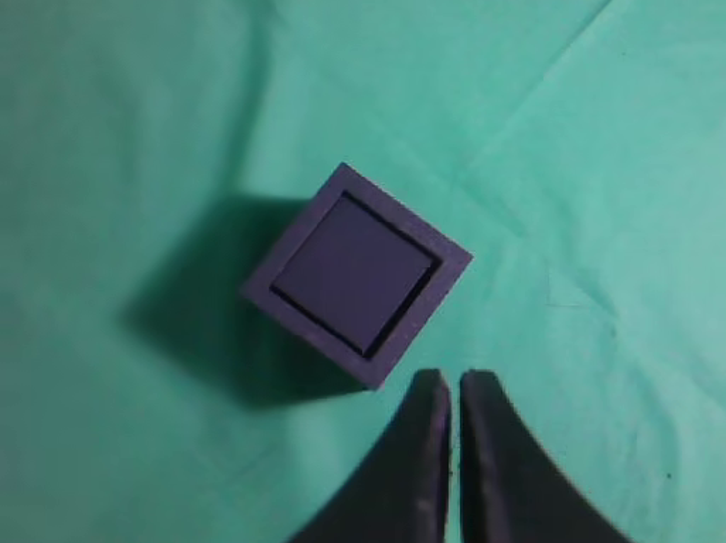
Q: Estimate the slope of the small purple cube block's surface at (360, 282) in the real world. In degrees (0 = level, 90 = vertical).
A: 1°.
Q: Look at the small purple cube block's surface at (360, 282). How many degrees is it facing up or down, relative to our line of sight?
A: Up by 9°.
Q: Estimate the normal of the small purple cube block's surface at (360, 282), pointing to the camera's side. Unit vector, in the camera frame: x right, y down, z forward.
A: (-0.06, -0.16, -0.98)
